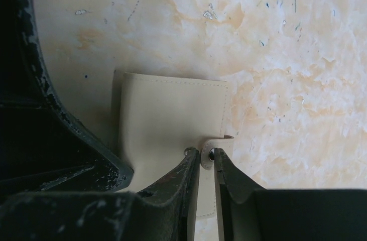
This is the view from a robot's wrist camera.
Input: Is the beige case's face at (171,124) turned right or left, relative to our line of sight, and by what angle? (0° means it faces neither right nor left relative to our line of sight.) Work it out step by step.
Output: Normal (right, down, forward): (0.27, 0.30, -0.91)
Result: Right by 14°.
